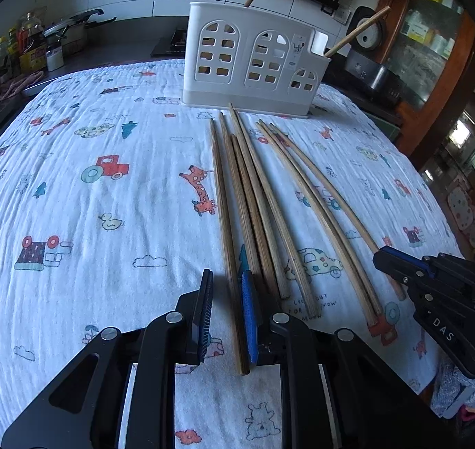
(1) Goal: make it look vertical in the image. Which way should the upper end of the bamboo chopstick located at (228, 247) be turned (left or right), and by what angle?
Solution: turn it right by 7°
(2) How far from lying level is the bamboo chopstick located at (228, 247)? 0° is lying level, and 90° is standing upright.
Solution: 2°
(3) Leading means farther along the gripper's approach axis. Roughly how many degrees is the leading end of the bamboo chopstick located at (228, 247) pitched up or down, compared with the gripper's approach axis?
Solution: up by 44°
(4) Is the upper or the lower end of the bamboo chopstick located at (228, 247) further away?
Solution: upper
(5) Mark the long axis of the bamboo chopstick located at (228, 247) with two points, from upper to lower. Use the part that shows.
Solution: (212, 118) and (245, 374)
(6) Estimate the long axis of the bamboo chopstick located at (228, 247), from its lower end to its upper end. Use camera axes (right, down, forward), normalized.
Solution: x=-0.14, y=-0.86, z=0.50
